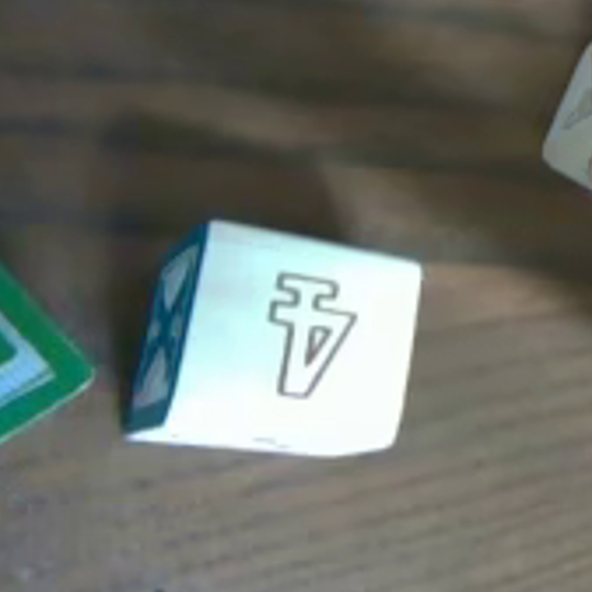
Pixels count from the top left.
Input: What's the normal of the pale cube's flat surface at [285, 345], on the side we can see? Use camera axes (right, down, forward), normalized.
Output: x=0.28, y=-0.15, z=-0.95
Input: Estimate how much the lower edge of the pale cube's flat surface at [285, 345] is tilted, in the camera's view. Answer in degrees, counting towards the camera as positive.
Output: 7
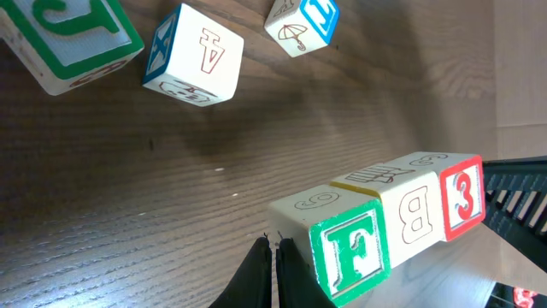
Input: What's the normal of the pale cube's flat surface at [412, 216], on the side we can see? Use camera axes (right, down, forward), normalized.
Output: x=0.44, y=0.02, z=-0.90
